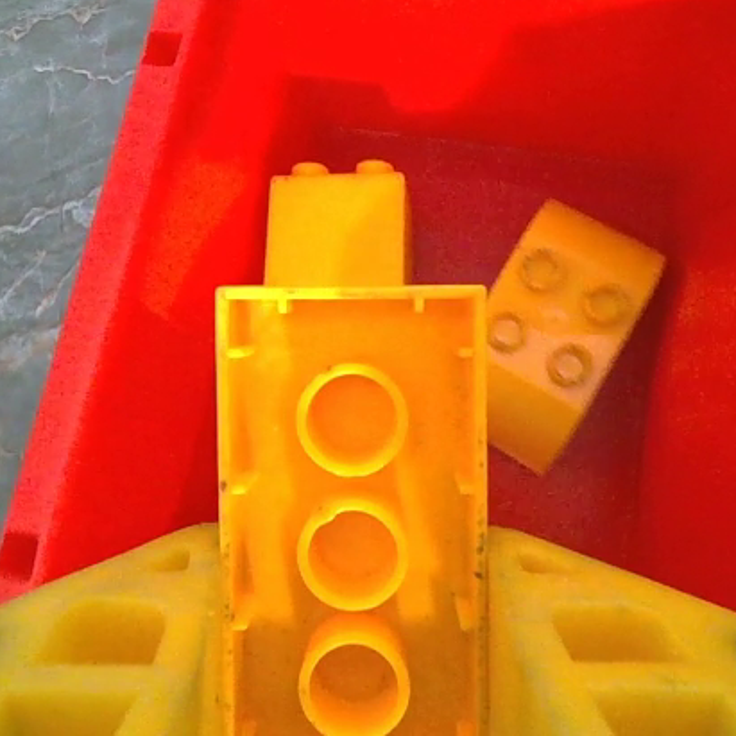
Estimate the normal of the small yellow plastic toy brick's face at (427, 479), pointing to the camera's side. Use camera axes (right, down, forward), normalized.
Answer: [0.00, 0.05, -1.00]
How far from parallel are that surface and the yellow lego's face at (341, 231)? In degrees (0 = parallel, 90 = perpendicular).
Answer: 11°
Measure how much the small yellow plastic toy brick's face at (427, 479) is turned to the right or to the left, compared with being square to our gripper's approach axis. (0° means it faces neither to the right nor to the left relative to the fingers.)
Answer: 0°
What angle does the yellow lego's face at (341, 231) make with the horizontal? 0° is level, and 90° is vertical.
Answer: 6°
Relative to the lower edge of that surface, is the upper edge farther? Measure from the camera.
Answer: yes
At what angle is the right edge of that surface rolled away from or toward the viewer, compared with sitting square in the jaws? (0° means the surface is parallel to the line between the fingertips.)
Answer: toward the viewer by 3°
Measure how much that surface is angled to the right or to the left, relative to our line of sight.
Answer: to the left by 5°
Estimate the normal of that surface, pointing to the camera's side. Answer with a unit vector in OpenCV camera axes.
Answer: [-0.05, -0.13, -0.99]
